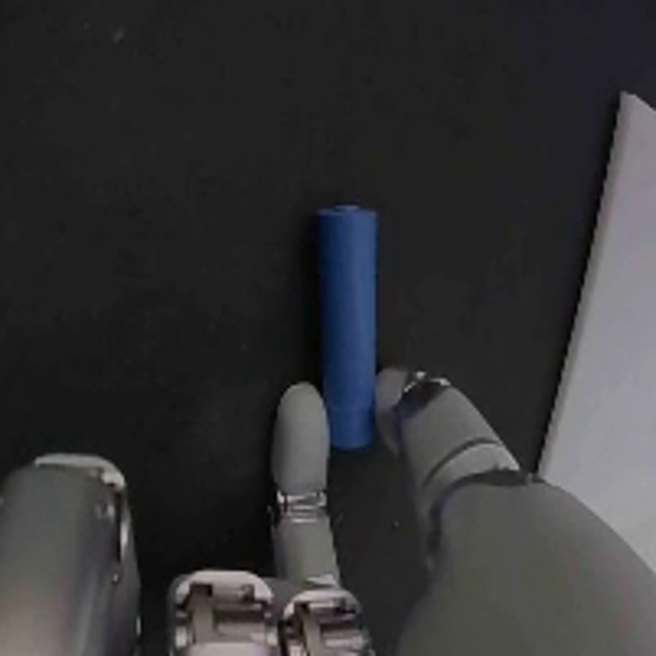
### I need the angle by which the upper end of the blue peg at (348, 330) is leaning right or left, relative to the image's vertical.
0 degrees

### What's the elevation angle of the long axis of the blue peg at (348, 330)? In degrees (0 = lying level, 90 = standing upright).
4 degrees

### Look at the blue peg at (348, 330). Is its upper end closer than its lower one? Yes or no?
Yes

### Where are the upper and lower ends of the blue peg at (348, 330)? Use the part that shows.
(348, 206) and (349, 452)

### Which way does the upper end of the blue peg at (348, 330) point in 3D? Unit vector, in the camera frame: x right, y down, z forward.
[-0.03, -0.92, -0.39]

